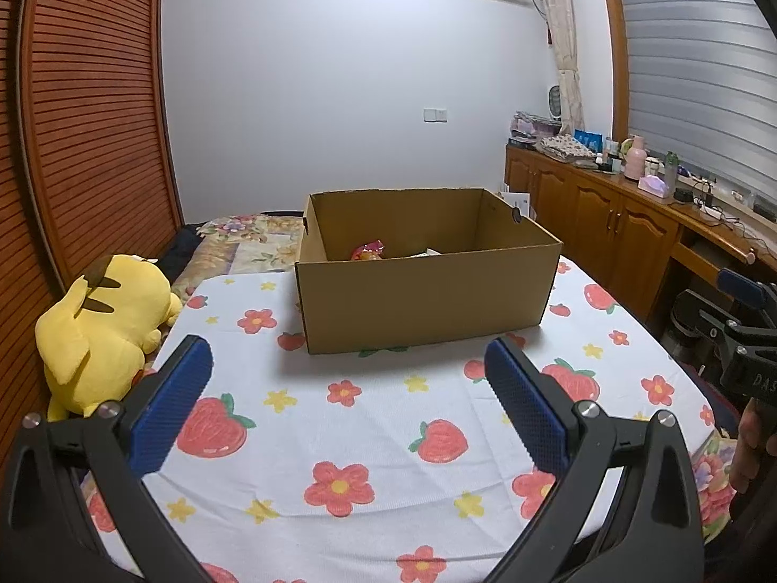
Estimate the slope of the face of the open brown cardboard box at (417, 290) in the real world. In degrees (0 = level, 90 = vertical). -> 88°
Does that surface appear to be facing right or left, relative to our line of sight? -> right
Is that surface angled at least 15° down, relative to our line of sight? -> yes
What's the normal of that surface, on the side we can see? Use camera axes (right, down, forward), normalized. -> x=0.17, y=0.58, z=-0.80
